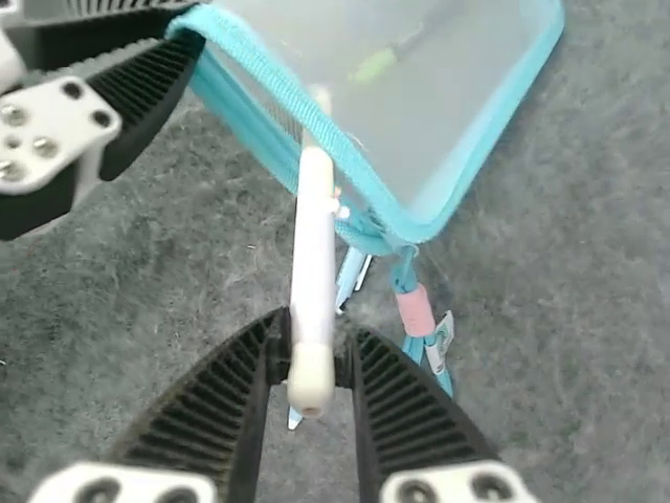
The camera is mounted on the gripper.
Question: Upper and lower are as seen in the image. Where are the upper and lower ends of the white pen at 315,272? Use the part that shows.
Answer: 316,131 and 313,417

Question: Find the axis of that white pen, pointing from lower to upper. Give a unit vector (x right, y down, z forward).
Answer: (-0.02, -0.82, 0.58)

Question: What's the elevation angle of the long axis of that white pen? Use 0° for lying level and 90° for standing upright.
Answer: 34°

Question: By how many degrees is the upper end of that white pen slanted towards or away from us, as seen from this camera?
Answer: 36° away

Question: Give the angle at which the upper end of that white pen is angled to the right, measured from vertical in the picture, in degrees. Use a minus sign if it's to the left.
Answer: 1

